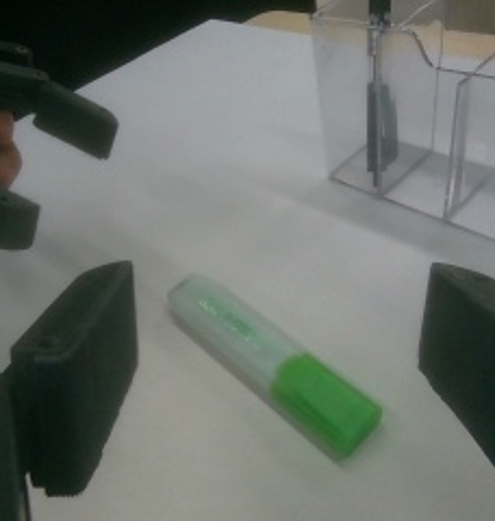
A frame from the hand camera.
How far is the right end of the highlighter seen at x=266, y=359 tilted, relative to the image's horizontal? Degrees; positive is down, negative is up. 40
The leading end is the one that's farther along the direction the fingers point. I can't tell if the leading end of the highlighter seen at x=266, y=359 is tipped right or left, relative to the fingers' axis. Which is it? left
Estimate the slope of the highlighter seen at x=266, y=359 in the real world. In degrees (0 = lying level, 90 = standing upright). 0°
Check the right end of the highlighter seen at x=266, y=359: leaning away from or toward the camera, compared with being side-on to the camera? toward the camera
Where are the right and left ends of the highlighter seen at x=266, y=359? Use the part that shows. x=364, y=441 and x=176, y=284
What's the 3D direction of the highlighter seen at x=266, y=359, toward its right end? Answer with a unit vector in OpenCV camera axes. (0.65, 0.44, -0.62)
